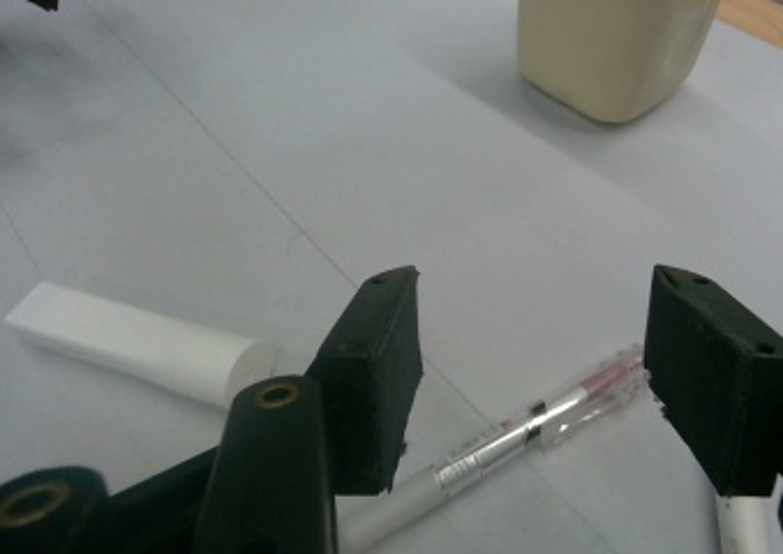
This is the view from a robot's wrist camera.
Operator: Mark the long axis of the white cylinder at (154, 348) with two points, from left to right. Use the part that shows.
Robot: (12, 308) and (267, 381)
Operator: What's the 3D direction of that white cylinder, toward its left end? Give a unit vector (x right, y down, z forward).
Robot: (-0.91, -0.22, 0.34)
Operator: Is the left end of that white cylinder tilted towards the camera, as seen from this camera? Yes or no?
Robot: No
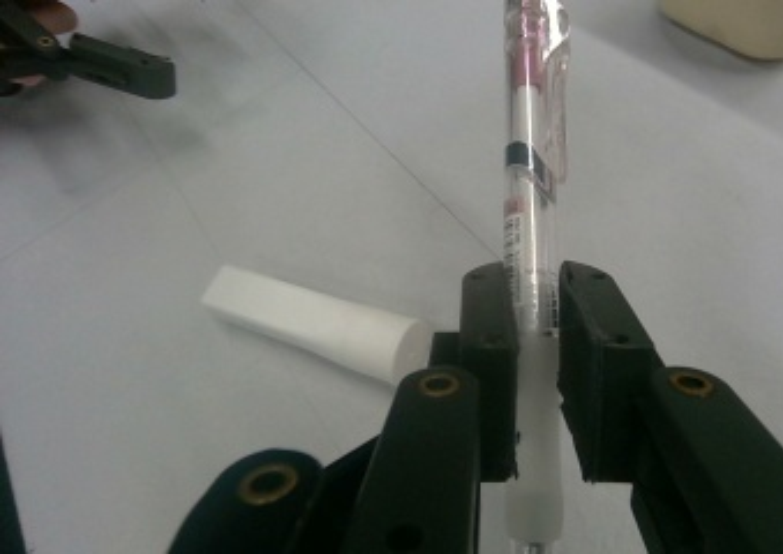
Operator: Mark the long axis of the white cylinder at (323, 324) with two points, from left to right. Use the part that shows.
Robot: (207, 286) and (428, 359)
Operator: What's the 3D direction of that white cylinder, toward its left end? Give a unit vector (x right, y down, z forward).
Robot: (-0.84, -0.23, 0.49)
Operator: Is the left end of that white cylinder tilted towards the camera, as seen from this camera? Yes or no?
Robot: No
